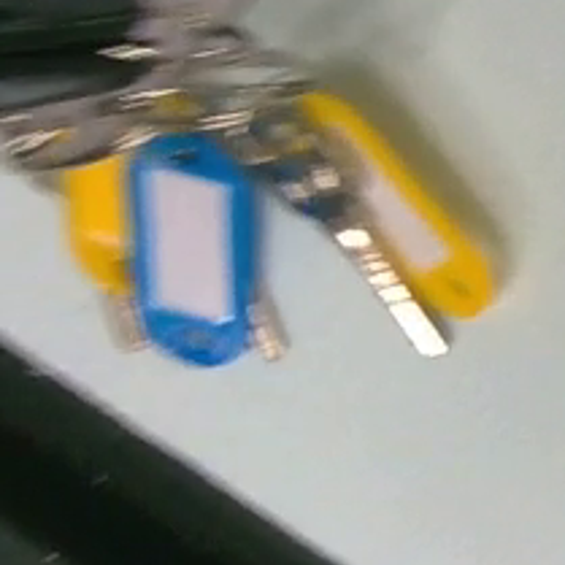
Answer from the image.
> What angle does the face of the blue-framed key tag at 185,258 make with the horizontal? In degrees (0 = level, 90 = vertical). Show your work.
Normal (right, down, forward): [-0.50, 0.39, -0.77]
Up: [-0.55, 0.32, -0.77]
Result: 5 deg
